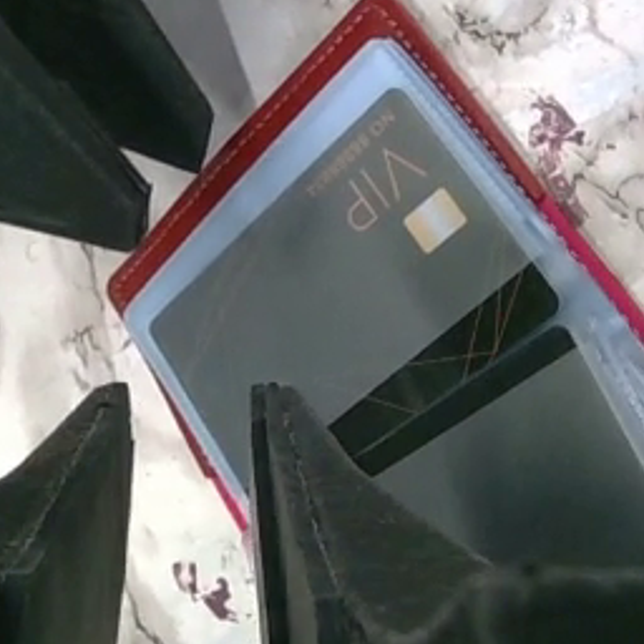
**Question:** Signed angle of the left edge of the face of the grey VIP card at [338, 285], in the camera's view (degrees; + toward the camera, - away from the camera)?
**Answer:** -31

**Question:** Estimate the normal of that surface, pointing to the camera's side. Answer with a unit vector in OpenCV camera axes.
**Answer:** (-0.53, 0.11, -0.84)

